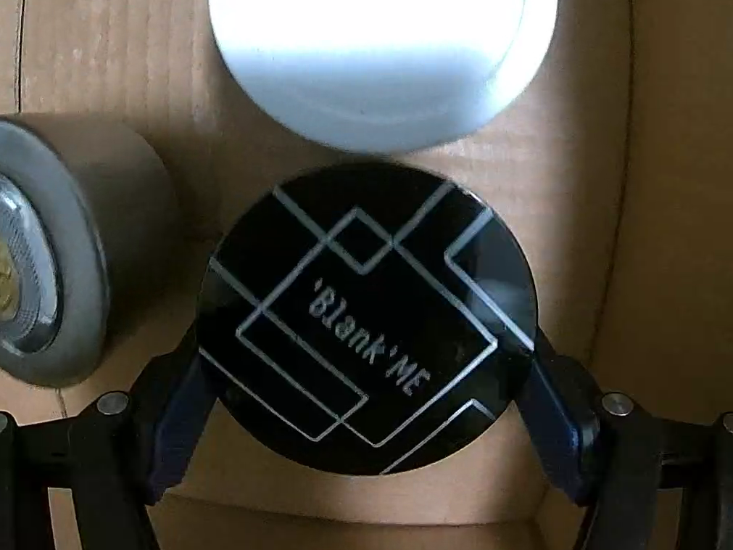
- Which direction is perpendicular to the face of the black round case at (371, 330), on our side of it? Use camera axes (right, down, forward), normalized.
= x=-0.02, y=0.32, z=-0.95
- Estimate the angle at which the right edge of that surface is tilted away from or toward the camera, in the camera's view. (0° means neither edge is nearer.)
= 0 degrees
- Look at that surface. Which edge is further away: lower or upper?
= the lower edge
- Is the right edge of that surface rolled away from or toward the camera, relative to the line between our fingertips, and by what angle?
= toward the camera by 1 degree
